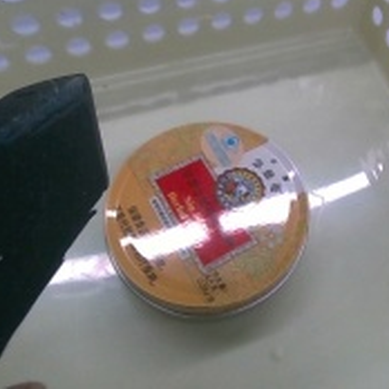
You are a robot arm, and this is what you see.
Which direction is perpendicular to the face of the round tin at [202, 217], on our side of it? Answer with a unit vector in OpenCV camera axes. (-0.03, -0.41, -0.91)
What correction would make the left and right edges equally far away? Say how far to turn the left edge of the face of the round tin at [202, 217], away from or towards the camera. turn it 1° towards the camera
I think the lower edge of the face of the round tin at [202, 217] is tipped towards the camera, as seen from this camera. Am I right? yes
